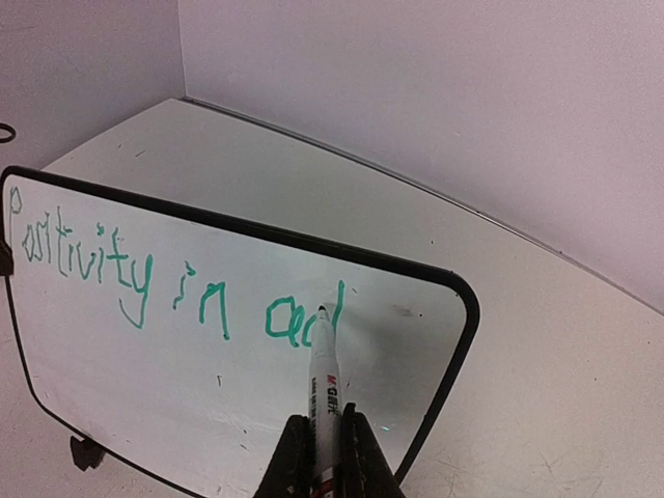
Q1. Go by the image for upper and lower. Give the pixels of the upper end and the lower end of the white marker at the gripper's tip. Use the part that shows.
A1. <324, 306> and <325, 497>

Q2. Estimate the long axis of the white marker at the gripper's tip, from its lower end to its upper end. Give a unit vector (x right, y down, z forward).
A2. x=-0.02, y=-0.35, z=0.94

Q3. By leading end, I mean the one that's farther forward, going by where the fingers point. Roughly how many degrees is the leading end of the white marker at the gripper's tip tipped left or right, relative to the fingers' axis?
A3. 0 degrees

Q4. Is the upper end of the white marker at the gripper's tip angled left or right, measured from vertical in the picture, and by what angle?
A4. 0 degrees

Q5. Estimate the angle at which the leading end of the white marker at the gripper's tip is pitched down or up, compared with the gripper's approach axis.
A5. down by 6 degrees

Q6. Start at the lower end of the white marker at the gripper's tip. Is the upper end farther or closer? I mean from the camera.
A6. farther

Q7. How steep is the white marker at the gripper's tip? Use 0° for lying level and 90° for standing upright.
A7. 26 degrees

